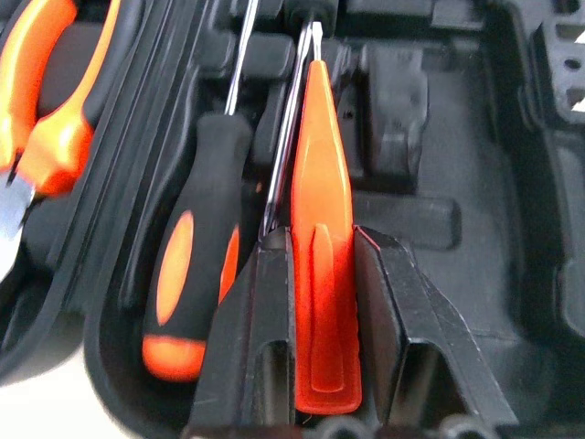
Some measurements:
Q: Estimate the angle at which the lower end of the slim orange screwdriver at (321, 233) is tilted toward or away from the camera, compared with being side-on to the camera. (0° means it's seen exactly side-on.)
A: 16° toward the camera
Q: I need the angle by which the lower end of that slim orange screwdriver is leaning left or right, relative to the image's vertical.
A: 1° right
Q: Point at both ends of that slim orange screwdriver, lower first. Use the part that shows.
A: (325, 413) and (316, 57)
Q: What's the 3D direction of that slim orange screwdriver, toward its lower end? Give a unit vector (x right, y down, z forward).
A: (0.00, 0.97, -0.26)
